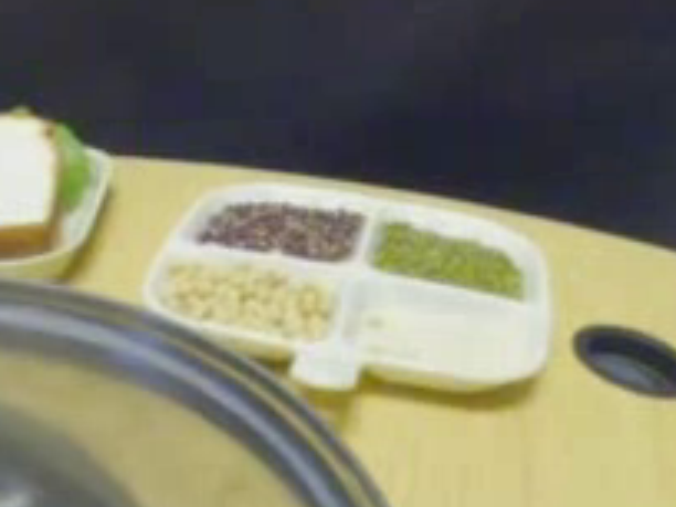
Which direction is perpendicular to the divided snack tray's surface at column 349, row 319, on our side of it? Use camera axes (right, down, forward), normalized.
[0.14, -0.89, -0.43]
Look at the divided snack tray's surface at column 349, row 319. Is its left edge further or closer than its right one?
Closer
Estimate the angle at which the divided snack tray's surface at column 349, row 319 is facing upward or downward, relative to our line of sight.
60 degrees upward
